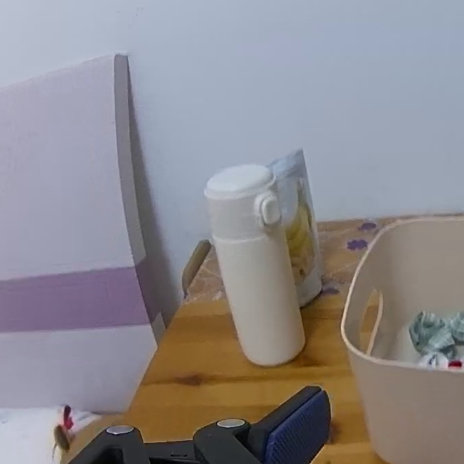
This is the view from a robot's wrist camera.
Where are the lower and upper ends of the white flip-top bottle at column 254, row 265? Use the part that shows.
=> column 278, row 364 and column 236, row 166
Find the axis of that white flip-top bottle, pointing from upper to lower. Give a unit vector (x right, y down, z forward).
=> x=0.20, y=0.88, z=0.42
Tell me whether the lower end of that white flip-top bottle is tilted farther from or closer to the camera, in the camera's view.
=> farther from the camera
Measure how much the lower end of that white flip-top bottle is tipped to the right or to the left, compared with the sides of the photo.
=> 12° to the right
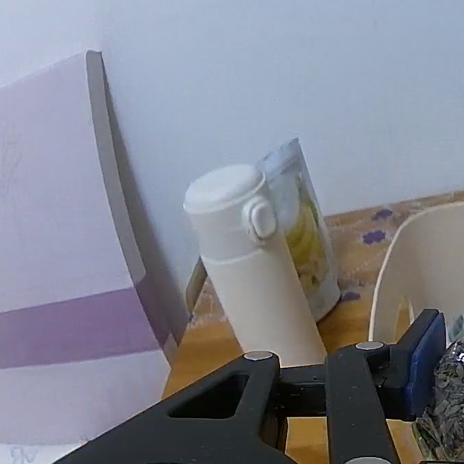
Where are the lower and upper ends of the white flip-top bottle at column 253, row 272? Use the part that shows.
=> column 295, row 373 and column 220, row 168
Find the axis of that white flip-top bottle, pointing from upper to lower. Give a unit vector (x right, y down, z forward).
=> x=0.30, y=0.85, z=0.42
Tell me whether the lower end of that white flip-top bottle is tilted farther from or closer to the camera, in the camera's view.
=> farther from the camera
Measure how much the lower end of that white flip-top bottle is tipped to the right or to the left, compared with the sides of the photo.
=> 20° to the right
